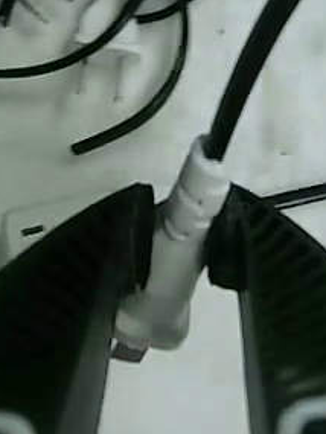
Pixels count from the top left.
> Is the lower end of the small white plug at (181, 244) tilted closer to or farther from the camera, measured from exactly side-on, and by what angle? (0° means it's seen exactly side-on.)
36° farther from the camera
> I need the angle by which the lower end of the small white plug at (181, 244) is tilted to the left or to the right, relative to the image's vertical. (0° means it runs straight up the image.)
18° to the left
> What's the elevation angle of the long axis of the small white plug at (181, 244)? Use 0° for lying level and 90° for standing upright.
43°
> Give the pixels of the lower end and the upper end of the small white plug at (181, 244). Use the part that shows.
(145, 353) and (215, 142)
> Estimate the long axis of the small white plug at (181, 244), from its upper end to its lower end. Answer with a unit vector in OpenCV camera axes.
(-0.25, 0.80, 0.55)
